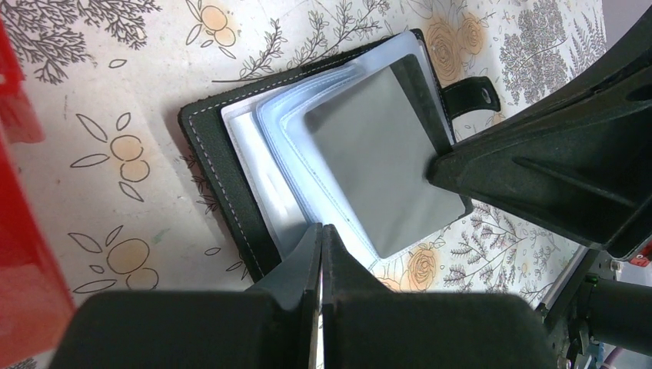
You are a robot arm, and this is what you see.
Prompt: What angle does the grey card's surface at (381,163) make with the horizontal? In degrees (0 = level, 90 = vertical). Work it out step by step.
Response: Normal (right, down, forward): (0.30, 0.22, -0.93)
Up: (0.58, -0.02, -0.81)
Result: 23°.

